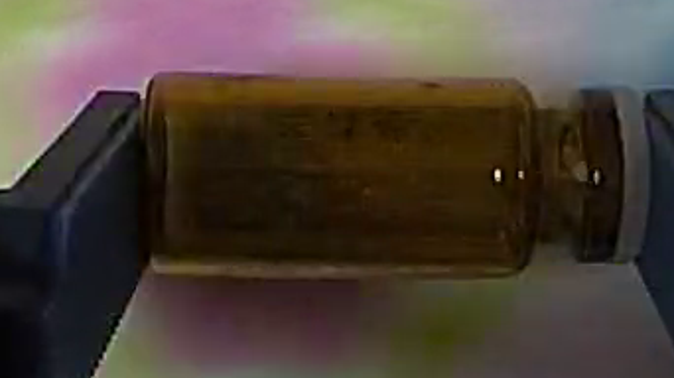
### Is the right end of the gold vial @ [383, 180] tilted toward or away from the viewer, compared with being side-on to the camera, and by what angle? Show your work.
Ends: right [622, 164]; left [144, 190]
Axis, left to right (right, down, forward): [1.00, -0.05, 0.02]
Result: Away by 3°.

